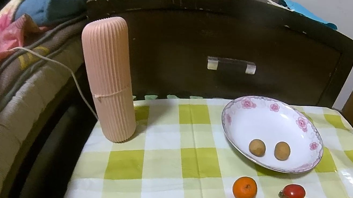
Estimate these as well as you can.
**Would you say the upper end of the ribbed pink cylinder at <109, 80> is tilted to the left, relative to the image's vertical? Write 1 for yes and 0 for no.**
1

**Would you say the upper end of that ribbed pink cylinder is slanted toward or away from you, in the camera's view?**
toward

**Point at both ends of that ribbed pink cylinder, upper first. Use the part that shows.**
<101, 19> and <123, 140>

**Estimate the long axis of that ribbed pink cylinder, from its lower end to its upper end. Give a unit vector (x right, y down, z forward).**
[-0.01, -0.85, -0.53]

